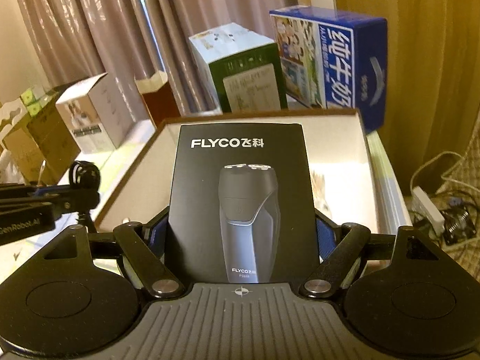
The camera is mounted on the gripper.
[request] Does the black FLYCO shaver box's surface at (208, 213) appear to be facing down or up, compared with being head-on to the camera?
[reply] up
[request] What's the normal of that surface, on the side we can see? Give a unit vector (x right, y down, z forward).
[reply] [-0.04, -0.43, -0.90]
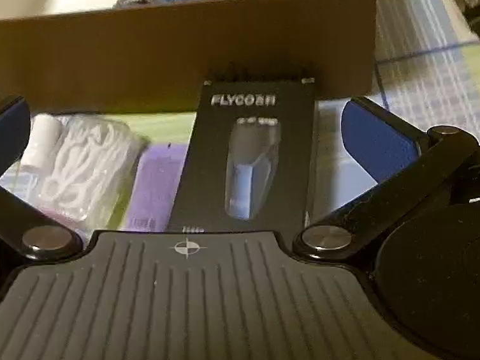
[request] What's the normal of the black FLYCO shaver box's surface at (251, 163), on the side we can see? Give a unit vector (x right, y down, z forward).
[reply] [-0.18, -0.41, -0.89]
